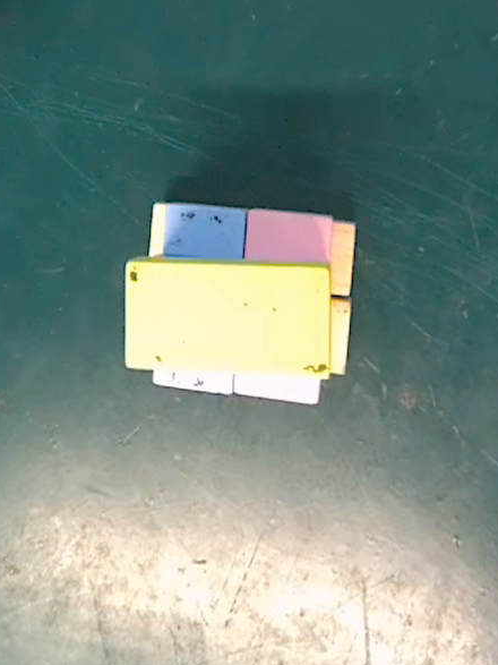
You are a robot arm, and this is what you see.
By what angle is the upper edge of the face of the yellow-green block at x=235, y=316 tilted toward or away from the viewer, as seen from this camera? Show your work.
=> Normal (right, down, forward): (-0.12, 0.19, -0.97)
Result: Toward by 10°
